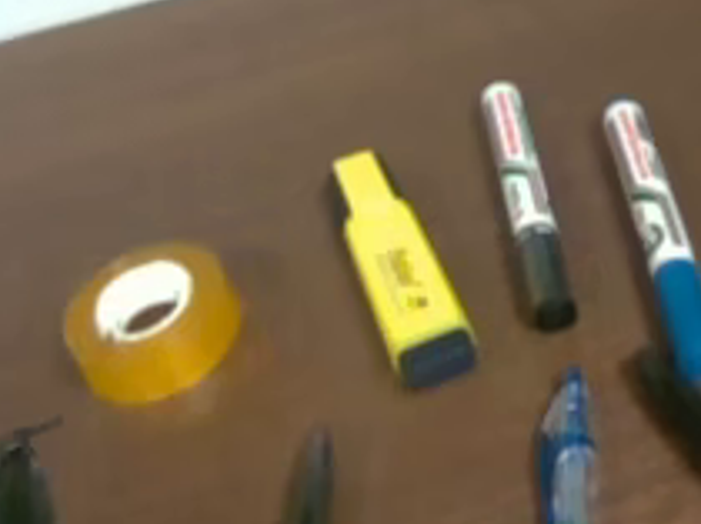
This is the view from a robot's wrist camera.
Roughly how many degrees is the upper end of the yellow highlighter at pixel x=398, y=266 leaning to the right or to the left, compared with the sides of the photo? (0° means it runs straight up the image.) 24° left
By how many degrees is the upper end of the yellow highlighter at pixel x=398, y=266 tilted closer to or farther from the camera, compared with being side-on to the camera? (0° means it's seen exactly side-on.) 49° farther
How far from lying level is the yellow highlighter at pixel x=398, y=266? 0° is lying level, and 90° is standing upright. 2°
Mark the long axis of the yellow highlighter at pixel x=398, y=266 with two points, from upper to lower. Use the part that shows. x=349, y=155 and x=447, y=378
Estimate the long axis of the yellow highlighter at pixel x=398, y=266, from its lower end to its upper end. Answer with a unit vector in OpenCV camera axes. [-0.24, -0.60, 0.76]
